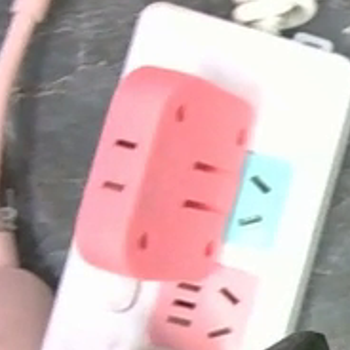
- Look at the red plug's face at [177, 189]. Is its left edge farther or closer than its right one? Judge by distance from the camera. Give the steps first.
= Normal (right, down, forward): [0.82, 0.23, -0.53]
Result: Closer.
